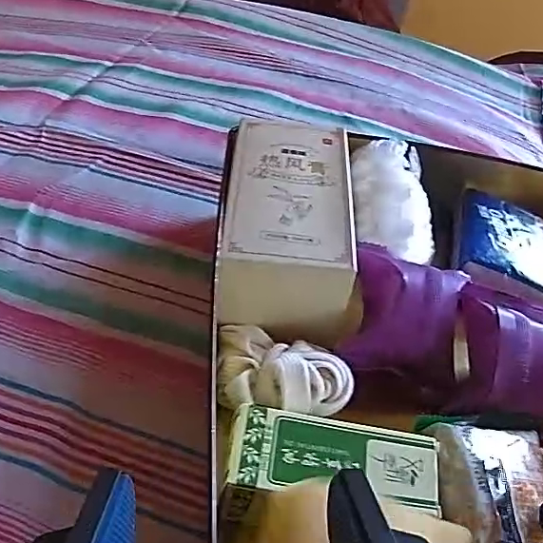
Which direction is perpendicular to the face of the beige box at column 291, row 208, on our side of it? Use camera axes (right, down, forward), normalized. [0.09, -0.67, -0.74]
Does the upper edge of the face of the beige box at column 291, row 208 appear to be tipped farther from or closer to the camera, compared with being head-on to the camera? farther from the camera
